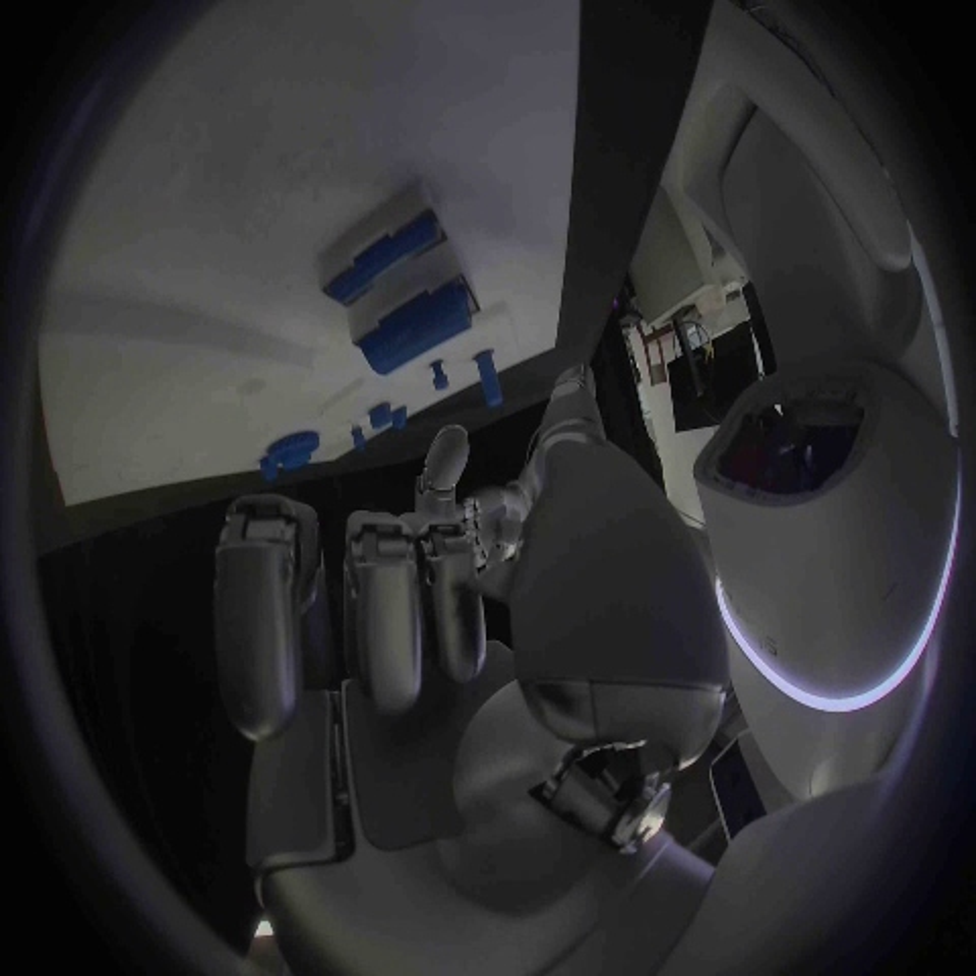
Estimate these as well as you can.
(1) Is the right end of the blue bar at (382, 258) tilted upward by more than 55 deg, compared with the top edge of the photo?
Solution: No.
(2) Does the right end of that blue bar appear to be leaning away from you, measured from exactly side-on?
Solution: No.
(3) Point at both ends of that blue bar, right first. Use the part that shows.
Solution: (438, 222) and (330, 299)
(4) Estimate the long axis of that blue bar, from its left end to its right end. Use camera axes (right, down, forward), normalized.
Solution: [0.93, -0.30, -0.21]
